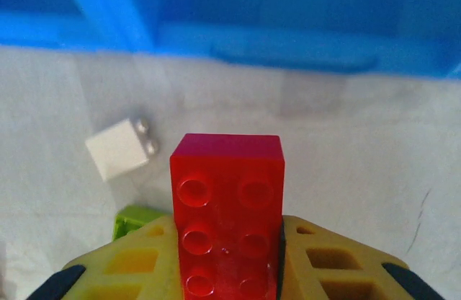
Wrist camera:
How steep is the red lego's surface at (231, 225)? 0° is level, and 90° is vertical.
7 deg.
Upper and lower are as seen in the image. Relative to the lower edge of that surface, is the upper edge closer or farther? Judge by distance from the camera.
Closer.
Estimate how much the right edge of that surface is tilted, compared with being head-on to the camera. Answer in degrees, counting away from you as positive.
-3
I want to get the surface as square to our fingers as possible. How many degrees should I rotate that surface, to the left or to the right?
Turn it to the right by 3 deg.
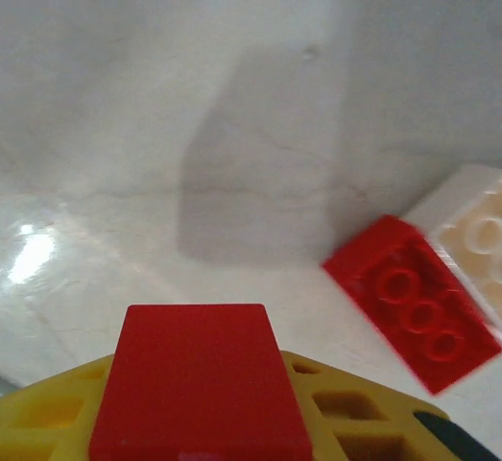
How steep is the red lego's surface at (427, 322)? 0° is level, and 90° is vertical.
2 deg.
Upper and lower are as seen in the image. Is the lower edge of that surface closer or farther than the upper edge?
Farther.
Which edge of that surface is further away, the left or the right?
The right edge.
